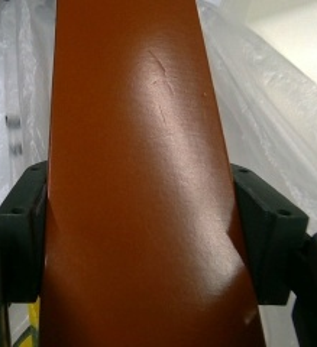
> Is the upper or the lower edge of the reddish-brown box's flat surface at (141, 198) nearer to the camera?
lower
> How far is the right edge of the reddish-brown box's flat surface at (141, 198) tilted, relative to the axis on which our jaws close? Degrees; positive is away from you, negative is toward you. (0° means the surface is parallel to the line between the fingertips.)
0
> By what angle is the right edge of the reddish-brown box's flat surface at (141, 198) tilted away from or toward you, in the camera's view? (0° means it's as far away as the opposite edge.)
away by 6 degrees
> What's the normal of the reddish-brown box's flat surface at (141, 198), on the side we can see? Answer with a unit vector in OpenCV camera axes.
(0.14, -0.41, -0.90)
